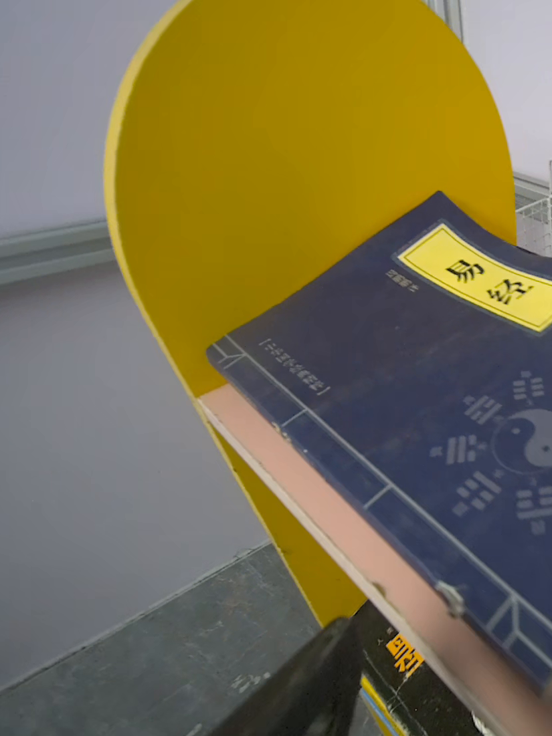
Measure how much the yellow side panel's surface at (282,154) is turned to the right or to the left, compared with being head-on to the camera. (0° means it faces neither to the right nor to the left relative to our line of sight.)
23° right
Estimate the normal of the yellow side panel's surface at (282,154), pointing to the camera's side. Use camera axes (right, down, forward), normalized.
[0.38, 0.34, -0.86]
